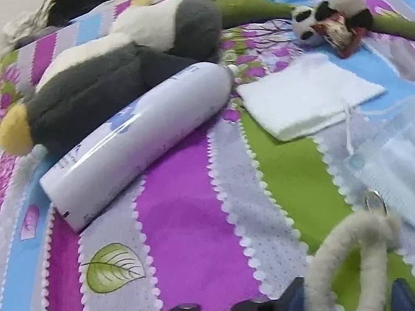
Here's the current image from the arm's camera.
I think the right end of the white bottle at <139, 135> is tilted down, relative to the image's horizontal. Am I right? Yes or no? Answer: no
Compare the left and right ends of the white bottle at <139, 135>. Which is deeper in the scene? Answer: right
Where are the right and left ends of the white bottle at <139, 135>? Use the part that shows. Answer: <229, 70> and <59, 212>
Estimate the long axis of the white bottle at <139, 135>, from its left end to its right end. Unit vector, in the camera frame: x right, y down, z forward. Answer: (0.69, -0.59, 0.42)
